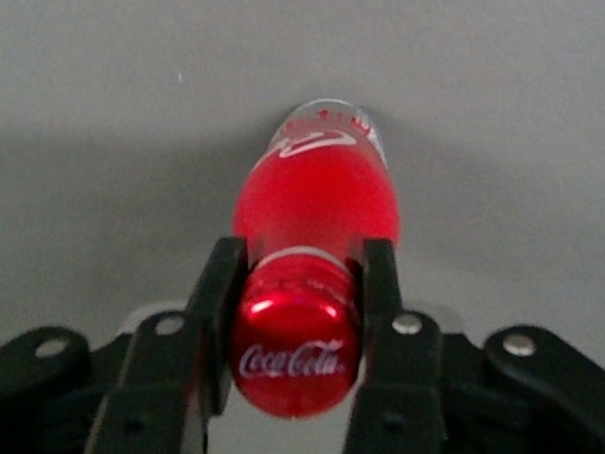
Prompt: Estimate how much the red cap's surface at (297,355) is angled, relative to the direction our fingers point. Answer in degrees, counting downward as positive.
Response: 3

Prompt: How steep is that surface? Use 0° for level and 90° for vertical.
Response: 7°.

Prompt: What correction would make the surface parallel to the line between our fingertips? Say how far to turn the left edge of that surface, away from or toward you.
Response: 0°.

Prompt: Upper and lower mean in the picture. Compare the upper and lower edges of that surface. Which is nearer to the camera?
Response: Upper.

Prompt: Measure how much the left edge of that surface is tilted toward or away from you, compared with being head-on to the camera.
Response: 5° away.

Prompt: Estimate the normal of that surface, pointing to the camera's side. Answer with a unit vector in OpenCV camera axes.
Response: x=-0.06, y=0.43, z=-0.90

